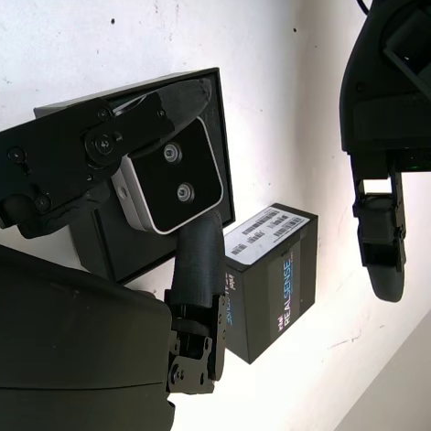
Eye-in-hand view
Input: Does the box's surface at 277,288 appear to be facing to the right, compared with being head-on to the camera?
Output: Yes.
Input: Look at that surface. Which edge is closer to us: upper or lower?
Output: Upper.
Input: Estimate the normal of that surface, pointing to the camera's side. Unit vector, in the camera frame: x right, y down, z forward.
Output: x=0.68, y=0.22, z=-0.70
